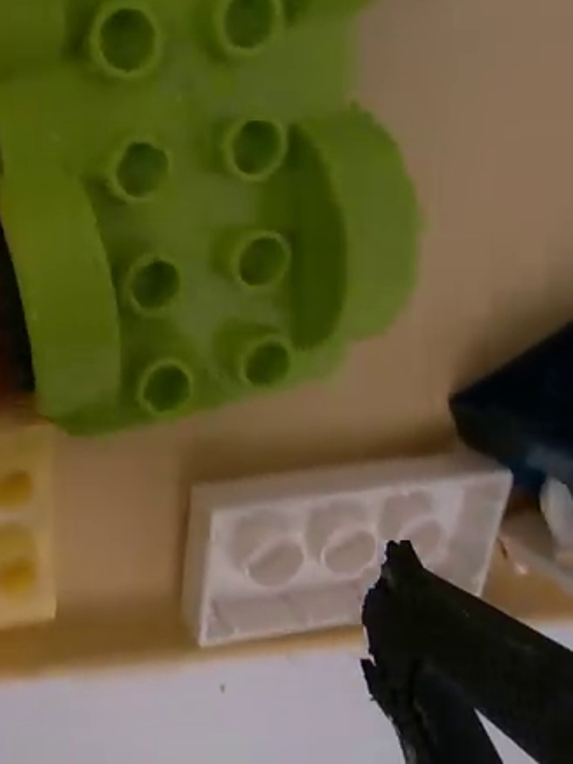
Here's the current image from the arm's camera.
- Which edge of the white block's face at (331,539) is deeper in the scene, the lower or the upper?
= Lower.
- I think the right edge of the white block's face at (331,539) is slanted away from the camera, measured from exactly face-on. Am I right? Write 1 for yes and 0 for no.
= 1
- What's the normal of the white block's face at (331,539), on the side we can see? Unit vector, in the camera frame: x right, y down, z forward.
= [0.48, 0.33, -0.81]
